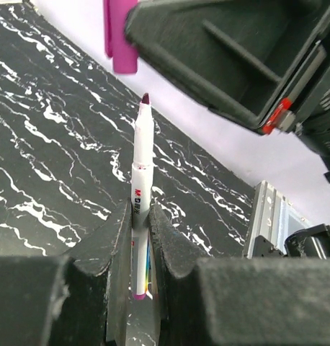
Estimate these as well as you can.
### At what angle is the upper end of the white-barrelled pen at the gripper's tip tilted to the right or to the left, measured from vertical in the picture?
2 degrees right

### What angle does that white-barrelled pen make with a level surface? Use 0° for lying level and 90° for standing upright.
58 degrees

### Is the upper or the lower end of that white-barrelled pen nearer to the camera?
upper

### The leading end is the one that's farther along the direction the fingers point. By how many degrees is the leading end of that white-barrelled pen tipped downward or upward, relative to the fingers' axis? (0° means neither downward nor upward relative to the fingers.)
70 degrees up

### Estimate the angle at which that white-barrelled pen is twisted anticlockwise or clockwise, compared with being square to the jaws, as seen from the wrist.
2 degrees clockwise

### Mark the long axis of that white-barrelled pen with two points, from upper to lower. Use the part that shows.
<146, 94> and <137, 299>

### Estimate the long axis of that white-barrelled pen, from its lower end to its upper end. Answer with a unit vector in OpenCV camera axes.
(0.07, -0.87, -0.48)

